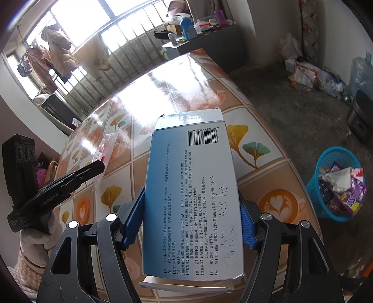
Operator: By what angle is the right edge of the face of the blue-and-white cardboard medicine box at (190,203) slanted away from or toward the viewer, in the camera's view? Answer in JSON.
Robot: {"direction": "toward", "degrees": 13}
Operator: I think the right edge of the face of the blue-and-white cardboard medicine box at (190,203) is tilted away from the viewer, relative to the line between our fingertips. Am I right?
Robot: No.
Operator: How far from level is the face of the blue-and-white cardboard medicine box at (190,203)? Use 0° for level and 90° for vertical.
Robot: 9°.
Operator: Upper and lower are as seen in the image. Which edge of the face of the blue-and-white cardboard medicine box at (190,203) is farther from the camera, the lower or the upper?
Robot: Upper.
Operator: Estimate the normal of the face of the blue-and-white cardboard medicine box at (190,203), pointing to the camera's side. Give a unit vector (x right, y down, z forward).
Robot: [-0.24, -0.52, -0.82]
